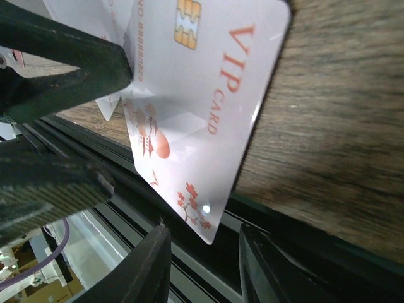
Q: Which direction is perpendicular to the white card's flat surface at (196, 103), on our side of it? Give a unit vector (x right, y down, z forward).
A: (-0.71, 0.35, -0.61)
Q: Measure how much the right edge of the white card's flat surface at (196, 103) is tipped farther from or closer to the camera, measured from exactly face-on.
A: Closer by 48°.
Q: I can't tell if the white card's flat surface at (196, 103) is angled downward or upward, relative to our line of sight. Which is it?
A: Down.
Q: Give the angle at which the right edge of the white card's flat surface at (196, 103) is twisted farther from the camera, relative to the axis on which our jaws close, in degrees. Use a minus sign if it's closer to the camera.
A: -44
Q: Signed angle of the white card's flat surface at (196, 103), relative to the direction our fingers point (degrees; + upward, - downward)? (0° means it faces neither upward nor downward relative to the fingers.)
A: -5
